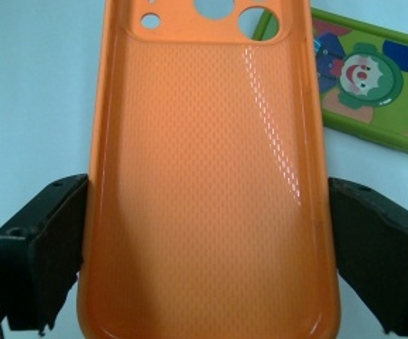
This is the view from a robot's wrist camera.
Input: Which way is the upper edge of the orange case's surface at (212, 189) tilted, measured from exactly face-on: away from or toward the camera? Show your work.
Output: Normal (right, down, forward): [0.11, -0.27, -0.96]
Result: away
